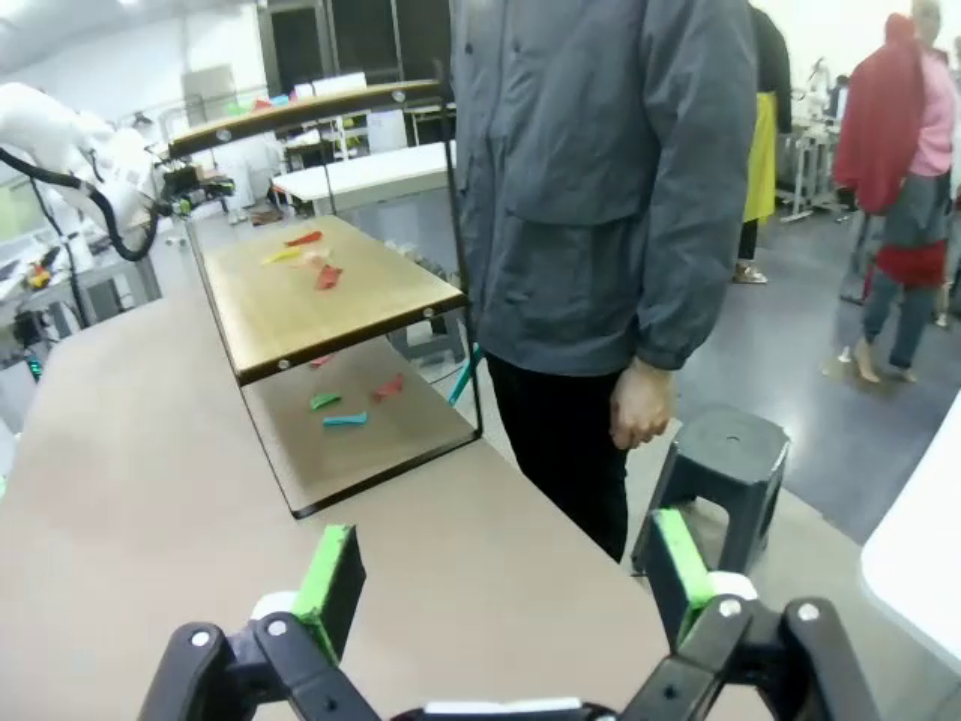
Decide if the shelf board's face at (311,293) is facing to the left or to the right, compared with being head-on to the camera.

to the left

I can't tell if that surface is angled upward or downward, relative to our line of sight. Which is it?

upward

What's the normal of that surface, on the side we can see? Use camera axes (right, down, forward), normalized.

(-0.08, -0.85, -0.52)

